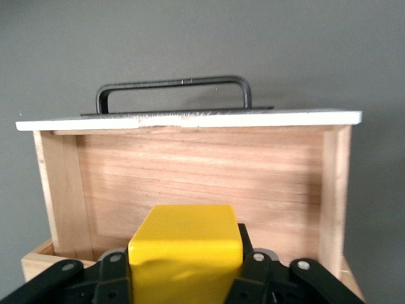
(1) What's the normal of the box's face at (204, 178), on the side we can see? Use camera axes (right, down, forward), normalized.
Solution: (-0.22, 0.21, -0.95)
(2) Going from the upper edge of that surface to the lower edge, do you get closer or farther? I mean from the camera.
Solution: farther
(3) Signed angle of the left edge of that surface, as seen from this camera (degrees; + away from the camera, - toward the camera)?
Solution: 13
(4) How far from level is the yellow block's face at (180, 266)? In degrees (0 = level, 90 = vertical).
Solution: 13 degrees
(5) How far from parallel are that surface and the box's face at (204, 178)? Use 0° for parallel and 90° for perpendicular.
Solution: 13 degrees
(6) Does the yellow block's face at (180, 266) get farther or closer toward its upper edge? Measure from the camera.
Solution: closer
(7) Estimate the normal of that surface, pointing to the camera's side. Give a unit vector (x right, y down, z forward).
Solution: (0.00, 0.17, -0.99)
